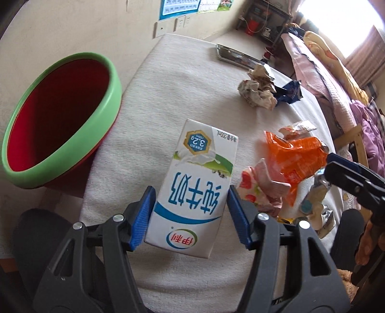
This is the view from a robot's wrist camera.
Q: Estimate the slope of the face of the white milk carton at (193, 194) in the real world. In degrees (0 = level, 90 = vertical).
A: 4 deg
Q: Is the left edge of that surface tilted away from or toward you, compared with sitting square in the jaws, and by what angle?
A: Toward by 8 deg
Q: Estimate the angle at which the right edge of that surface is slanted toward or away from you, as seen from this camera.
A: Away by 9 deg
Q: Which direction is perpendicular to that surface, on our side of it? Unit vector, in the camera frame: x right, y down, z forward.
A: (0.15, -0.37, -0.92)
